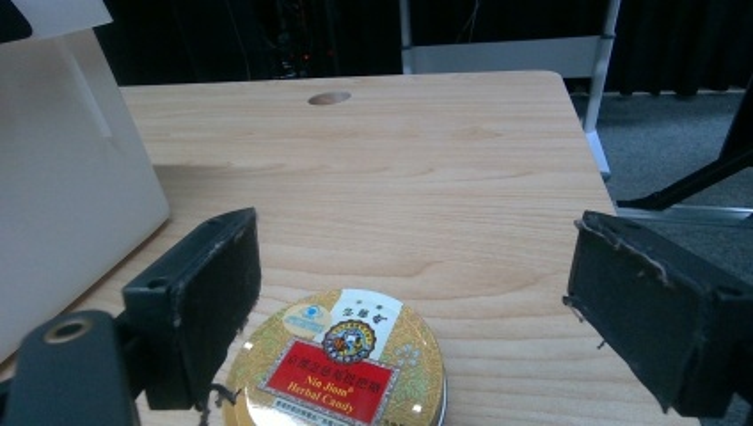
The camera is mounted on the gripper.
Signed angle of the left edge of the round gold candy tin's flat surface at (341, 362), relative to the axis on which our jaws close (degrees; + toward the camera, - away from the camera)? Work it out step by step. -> Normal (right, down, forward): (-0.10, -0.82, -0.57)
Line between the fingertips: (1.00, 0.01, 0.01)
Result: -6
